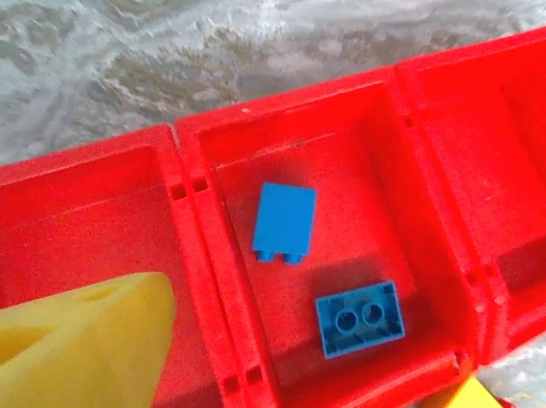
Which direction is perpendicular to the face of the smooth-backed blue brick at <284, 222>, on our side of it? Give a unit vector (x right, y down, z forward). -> (0.04, -0.14, -0.99)
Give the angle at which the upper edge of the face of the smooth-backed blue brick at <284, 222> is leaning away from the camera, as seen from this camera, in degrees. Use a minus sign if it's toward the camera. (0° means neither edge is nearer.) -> 6
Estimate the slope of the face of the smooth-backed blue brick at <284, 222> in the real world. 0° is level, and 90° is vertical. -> 1°
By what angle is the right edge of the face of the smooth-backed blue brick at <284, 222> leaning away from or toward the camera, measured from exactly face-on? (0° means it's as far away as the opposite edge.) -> away from the camera by 4°
